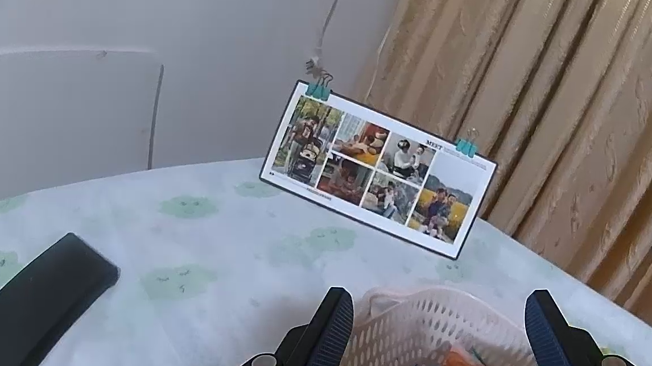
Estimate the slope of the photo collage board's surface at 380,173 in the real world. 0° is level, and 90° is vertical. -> 72 degrees.
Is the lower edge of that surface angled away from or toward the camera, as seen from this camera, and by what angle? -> 1 degree away.
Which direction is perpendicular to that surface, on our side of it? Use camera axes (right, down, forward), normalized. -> (-0.20, 0.05, -0.98)
